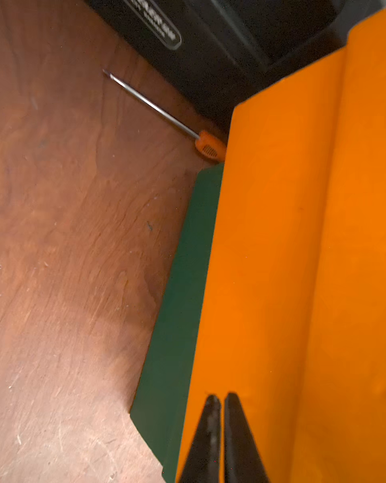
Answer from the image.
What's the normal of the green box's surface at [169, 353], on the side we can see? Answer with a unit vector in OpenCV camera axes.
(-0.80, -0.31, -0.52)
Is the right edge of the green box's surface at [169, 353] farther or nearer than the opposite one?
nearer
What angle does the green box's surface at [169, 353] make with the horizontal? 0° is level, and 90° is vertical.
89 degrees
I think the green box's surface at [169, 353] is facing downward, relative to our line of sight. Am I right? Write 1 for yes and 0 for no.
0
